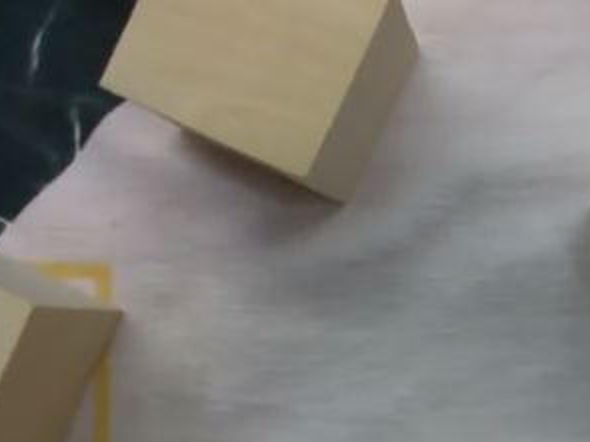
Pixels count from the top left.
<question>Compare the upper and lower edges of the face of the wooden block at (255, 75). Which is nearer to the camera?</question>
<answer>Lower</answer>
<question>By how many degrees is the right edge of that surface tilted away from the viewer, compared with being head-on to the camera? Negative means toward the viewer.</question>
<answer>-15</answer>
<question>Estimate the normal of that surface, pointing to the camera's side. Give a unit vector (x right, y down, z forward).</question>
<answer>x=-0.22, y=-0.12, z=-0.97</answer>
